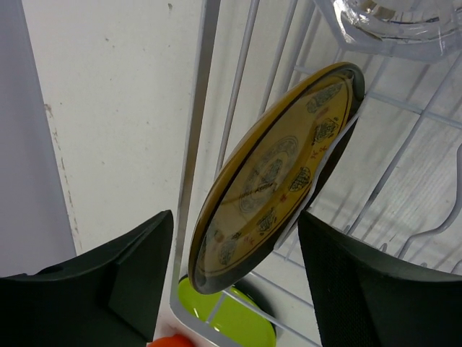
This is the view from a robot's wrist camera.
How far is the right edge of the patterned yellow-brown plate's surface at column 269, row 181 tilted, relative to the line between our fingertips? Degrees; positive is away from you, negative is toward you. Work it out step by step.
Normal (right, down, forward): [0.71, 0.53, -0.46]
Line between the fingertips: [1.00, 0.00, -0.02]
Result: 46
